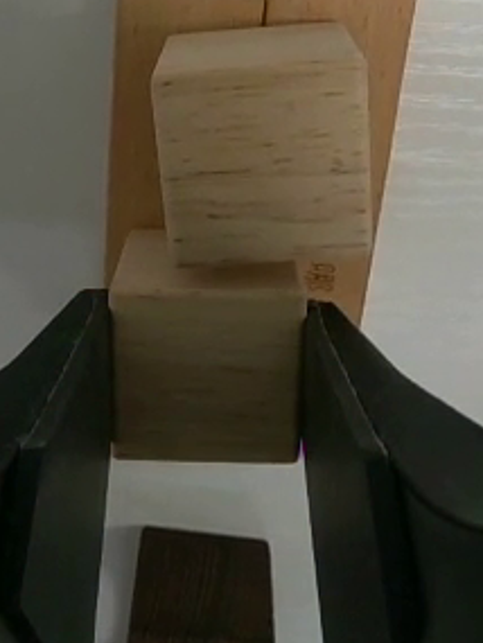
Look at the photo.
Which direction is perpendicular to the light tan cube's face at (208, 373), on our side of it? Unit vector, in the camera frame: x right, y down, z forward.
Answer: [-0.01, 0.42, -0.91]
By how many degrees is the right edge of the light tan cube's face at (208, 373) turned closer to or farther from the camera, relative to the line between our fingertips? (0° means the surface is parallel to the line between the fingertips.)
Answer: 2° closer
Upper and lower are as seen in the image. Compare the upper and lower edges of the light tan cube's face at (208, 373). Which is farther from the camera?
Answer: Lower
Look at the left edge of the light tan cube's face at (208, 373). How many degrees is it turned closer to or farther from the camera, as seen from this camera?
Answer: 3° farther
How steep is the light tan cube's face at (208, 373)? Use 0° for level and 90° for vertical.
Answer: 4°
